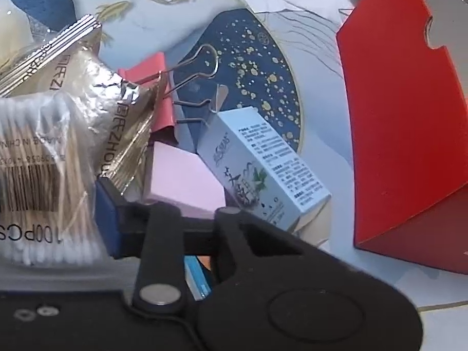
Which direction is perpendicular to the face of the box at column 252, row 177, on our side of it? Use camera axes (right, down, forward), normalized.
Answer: x=-0.67, y=0.22, z=-0.71
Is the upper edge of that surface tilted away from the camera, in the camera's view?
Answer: no
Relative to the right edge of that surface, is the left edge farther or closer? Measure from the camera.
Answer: farther
